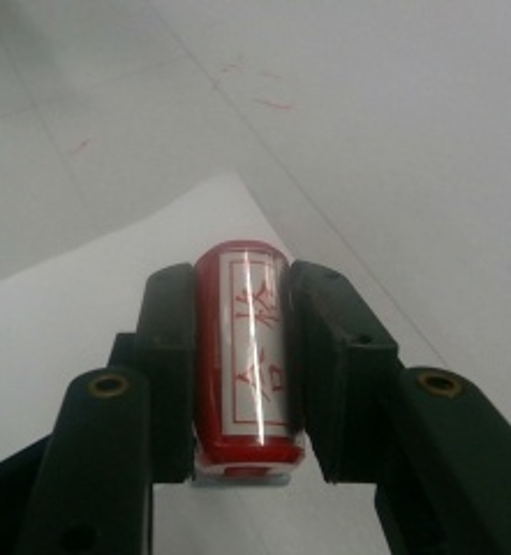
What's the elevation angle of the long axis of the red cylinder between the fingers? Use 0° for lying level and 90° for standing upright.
6°
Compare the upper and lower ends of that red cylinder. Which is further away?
the upper end
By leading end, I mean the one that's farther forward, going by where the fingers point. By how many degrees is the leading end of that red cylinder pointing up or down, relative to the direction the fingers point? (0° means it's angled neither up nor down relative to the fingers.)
46° up
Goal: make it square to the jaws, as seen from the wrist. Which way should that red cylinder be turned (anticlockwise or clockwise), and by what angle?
turn it 1° clockwise
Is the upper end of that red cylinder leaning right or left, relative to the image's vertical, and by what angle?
3° left
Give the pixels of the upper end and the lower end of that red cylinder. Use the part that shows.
238,242 and 250,477
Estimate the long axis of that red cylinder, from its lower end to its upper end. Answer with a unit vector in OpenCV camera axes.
[-0.06, -0.90, 0.43]
